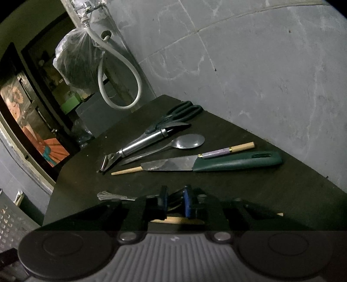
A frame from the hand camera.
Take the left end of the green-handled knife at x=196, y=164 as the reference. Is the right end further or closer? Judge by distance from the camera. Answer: Closer.
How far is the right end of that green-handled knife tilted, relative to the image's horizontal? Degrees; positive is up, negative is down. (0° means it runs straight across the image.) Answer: 4
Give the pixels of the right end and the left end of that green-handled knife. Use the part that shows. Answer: x=281, y=157 and x=111, y=169
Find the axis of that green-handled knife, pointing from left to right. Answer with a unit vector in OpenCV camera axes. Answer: (0.81, -0.14, -0.57)
